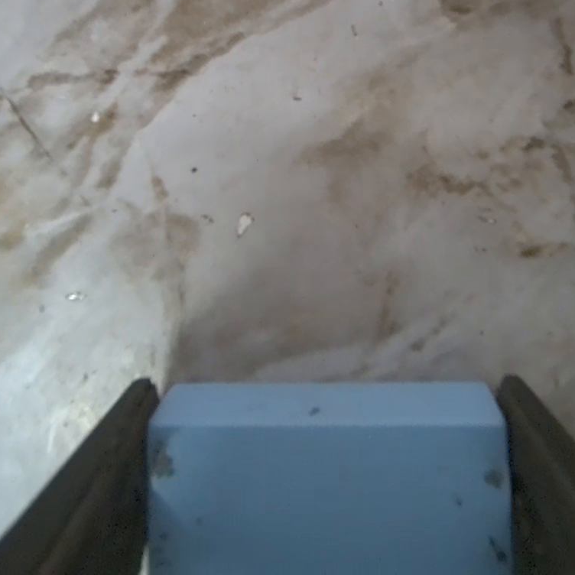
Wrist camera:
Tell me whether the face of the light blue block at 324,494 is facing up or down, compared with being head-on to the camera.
down
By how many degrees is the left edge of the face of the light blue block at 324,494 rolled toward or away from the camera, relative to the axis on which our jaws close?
1° toward
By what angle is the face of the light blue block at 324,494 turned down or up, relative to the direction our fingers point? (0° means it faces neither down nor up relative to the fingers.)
29° up
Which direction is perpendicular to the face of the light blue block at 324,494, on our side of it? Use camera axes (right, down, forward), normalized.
x=-0.05, y=0.26, z=-0.96
